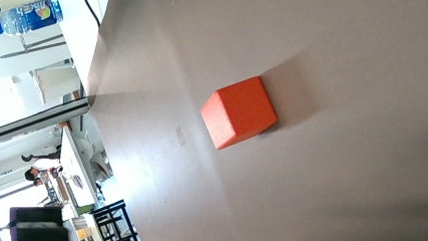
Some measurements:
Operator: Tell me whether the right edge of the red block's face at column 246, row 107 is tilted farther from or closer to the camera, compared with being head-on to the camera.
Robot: Farther
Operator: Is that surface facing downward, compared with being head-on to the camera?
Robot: No
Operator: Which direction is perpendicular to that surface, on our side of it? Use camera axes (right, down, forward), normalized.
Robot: [0.34, -0.22, -0.91]
